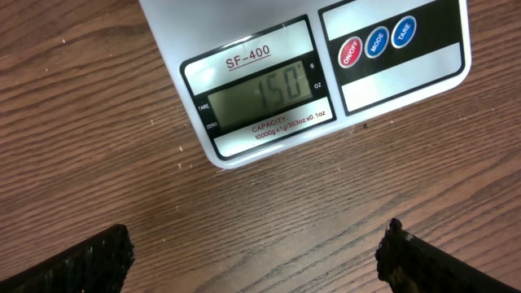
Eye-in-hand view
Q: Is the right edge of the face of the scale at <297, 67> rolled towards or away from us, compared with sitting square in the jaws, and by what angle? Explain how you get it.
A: Normal (right, down, forward): x=0.06, y=0.28, z=-0.96
Line between the fingertips: x=1.00, y=0.01, z=0.00
Result: 4° away.
